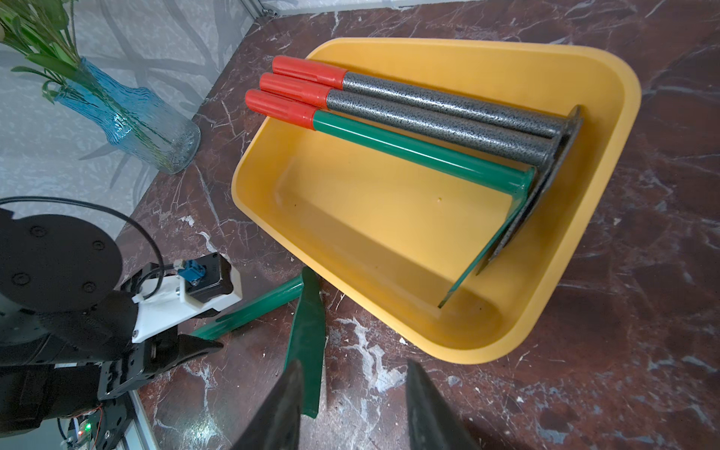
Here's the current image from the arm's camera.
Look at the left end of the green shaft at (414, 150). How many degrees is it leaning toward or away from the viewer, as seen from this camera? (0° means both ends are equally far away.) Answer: Away from the viewer by 15 deg
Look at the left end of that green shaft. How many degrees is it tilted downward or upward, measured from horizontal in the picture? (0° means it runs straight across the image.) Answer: Upward by 17 deg
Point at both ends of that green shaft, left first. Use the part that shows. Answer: (313, 119) and (529, 186)
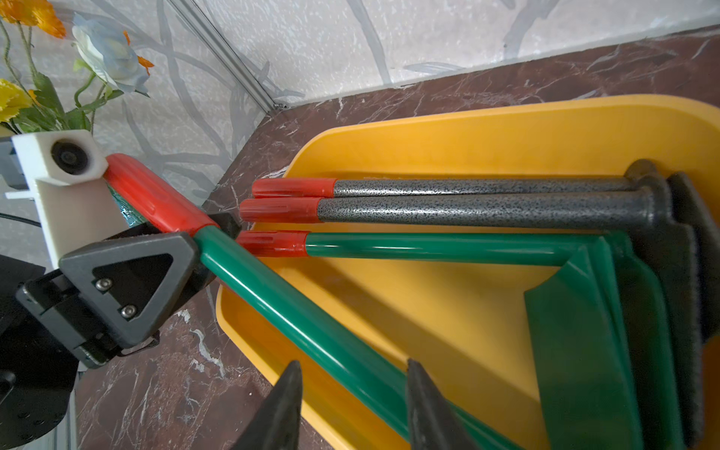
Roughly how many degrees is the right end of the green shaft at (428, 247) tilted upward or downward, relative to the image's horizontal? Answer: Downward by 2 deg
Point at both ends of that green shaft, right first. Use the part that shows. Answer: (597, 253) and (305, 243)
